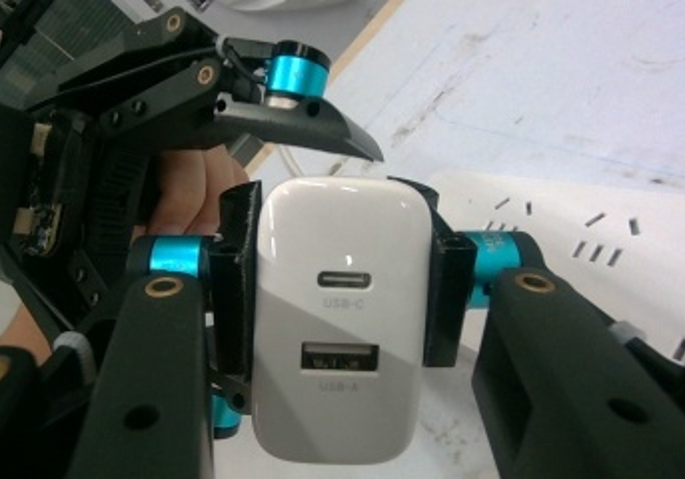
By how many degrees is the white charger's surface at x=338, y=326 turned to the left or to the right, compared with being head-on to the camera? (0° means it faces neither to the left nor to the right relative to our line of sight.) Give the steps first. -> Normal (right, down, forward): [0.08, 0.07, -0.99]
Result: 4° right
